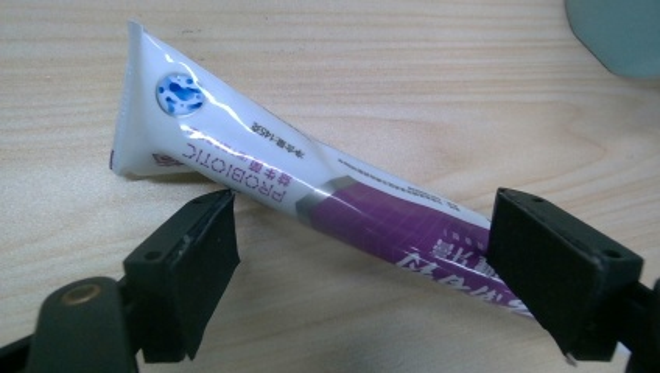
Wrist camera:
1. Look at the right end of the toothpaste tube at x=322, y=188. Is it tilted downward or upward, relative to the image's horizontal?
Down
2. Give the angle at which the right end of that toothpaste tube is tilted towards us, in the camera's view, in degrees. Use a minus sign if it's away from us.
-12
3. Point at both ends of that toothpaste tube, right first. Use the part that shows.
x=539, y=287 and x=98, y=86
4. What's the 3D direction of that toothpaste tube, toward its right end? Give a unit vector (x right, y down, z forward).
(0.90, 0.41, 0.15)
